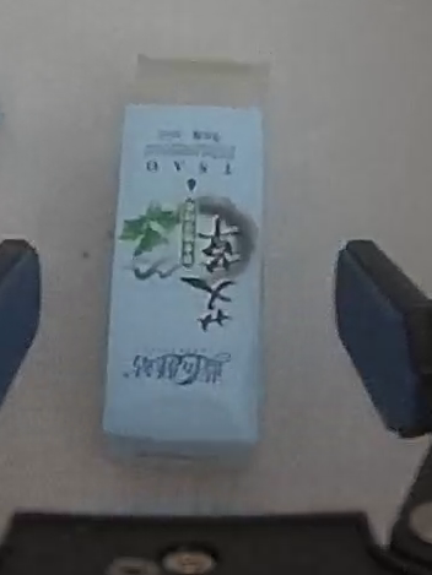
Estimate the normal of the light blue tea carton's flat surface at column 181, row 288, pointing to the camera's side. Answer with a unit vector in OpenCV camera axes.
[0.03, -0.21, -0.98]

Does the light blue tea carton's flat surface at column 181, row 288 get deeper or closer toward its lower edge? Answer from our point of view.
Closer

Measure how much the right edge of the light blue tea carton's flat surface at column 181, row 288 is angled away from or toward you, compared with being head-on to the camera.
0 degrees

